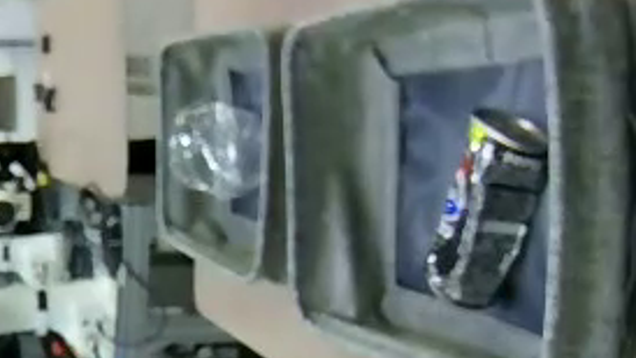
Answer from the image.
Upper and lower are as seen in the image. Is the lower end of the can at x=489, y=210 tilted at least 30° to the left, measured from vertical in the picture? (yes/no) no
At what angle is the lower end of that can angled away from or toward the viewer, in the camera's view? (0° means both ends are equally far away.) 22° away
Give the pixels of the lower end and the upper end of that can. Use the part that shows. x=452, y=302 and x=521, y=116
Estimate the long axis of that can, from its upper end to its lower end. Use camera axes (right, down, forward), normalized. x=-0.26, y=0.88, z=0.40
